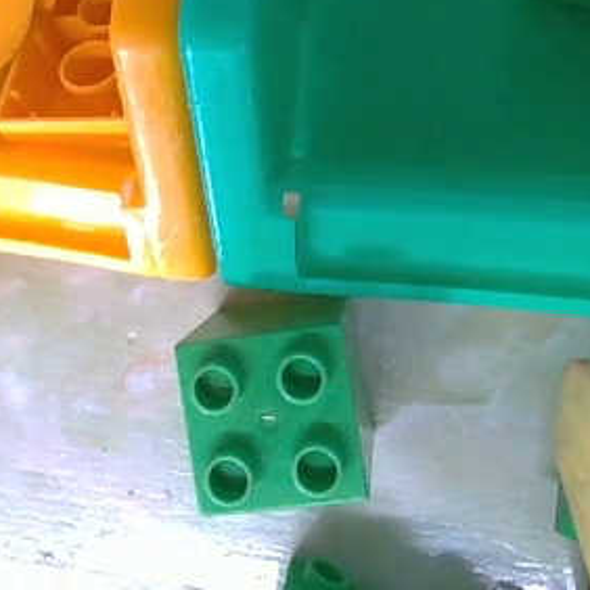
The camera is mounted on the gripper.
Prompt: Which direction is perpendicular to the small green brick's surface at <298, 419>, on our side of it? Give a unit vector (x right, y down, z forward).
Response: [-0.14, 0.16, -0.98]

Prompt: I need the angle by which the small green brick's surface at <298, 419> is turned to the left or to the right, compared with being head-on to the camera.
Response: left by 8°

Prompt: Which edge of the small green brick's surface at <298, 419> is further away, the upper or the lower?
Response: lower

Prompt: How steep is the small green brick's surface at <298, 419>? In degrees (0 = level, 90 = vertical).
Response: 1°

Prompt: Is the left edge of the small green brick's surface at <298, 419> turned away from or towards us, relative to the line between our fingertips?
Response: away

